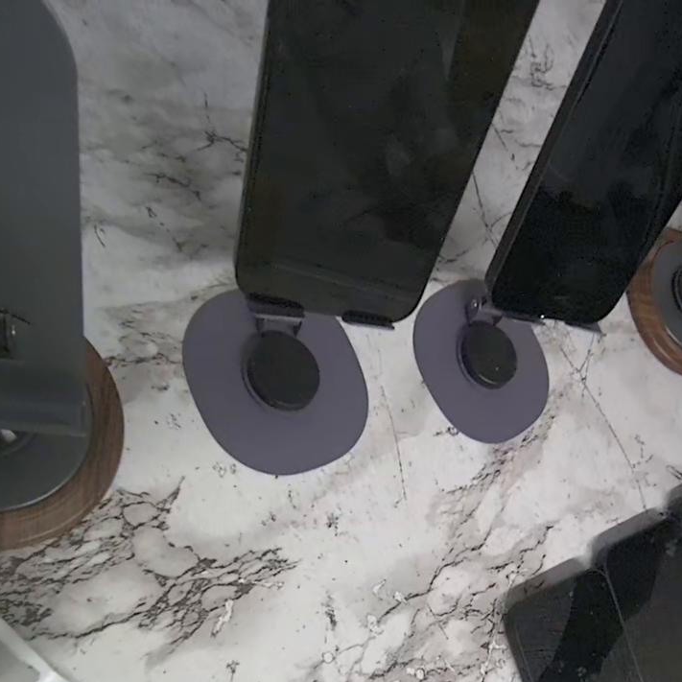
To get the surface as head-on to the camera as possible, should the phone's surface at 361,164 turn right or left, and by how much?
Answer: turn it left by 13°
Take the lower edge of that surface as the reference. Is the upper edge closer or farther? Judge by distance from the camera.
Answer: closer
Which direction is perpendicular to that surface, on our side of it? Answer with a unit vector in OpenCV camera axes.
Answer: x=0.18, y=0.64, z=-0.75
